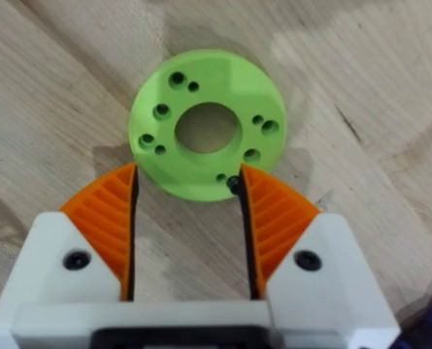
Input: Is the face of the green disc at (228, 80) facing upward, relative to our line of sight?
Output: nope
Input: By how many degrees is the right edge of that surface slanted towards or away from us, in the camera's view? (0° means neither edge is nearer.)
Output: 8 degrees away
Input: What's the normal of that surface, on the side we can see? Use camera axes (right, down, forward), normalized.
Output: [0.11, 0.45, -0.89]
